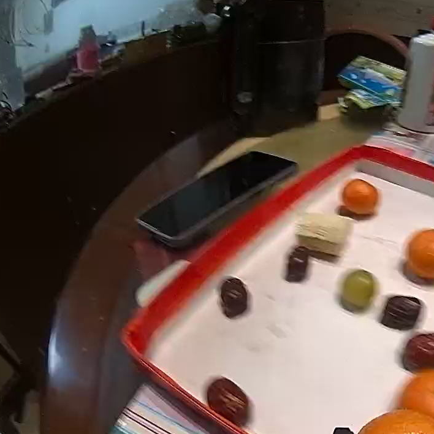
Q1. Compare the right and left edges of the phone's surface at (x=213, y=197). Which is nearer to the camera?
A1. Right

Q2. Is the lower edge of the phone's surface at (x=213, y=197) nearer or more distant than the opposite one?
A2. Nearer

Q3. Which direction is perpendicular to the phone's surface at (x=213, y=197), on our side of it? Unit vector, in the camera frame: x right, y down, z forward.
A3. [-0.16, -0.83, -0.53]

